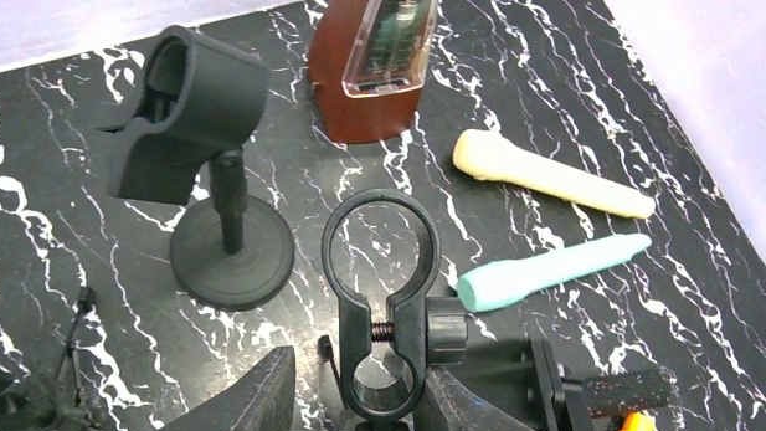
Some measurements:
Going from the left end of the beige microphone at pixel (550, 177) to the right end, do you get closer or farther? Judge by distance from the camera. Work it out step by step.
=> Ends: right (653, 212); left (455, 145)
Axis, left to right (right, down, forward): (0.93, 0.25, 0.28)
Result: Farther
